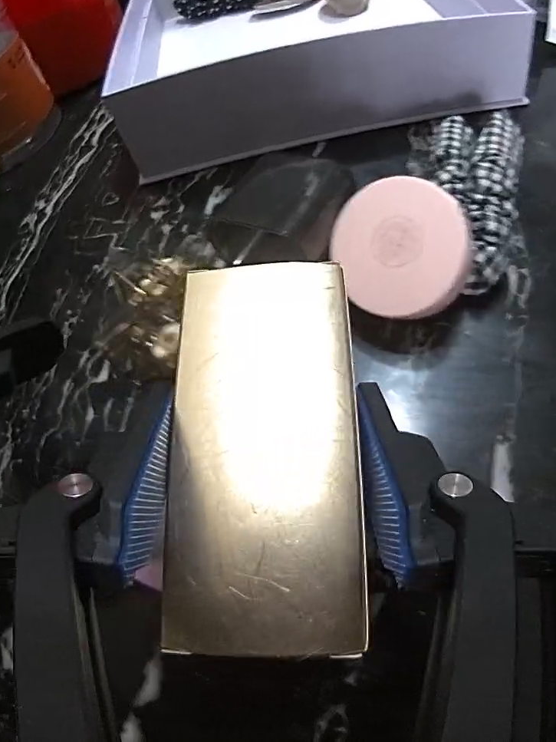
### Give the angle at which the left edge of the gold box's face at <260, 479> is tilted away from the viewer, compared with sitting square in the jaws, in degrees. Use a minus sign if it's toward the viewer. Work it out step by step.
Normal (right, down, forward): x=-0.08, y=-0.36, z=-0.93
Line between the fingertips: x=1.00, y=0.00, z=0.03
Result: 6

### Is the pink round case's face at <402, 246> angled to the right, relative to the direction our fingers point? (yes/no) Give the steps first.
Normal (right, down, forward): x=-0.51, y=-0.06, z=-0.86
Fingers: x=-0.03, y=-0.46, z=0.89
Result: no

